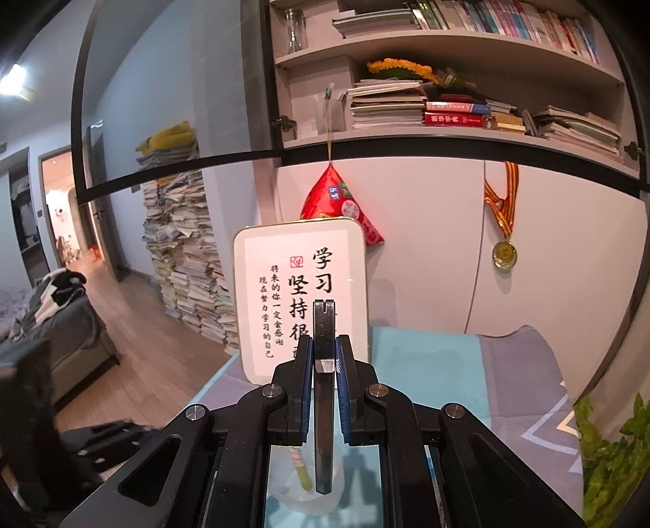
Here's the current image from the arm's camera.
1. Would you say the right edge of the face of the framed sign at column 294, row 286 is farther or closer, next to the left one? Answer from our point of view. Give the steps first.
Normal (right, down, forward): [-0.13, -0.04, -0.99]
Result: Closer
